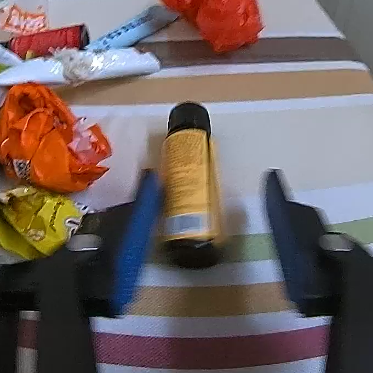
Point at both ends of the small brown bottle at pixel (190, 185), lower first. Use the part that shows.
(194, 268) and (188, 102)

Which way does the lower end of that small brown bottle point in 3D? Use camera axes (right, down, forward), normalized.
x=0.02, y=0.84, z=-0.54

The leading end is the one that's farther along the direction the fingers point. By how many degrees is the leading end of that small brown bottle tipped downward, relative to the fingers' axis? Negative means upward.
-27

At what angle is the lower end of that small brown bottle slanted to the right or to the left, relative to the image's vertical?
2° right.

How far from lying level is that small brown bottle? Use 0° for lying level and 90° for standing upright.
1°.

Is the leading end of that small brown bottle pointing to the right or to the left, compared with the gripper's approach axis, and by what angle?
4° left.

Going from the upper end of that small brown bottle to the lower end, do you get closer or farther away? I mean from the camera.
Closer.

